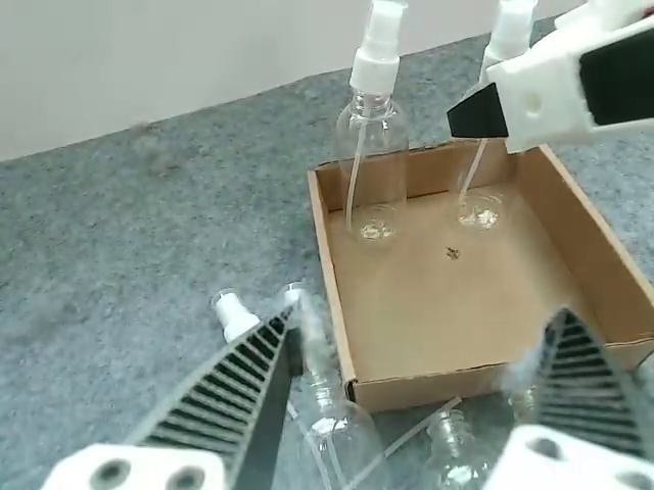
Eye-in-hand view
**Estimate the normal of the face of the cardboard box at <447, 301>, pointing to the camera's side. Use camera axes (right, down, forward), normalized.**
x=-0.09, y=-0.64, z=-0.76

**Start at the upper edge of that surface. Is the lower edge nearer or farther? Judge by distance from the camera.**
Nearer

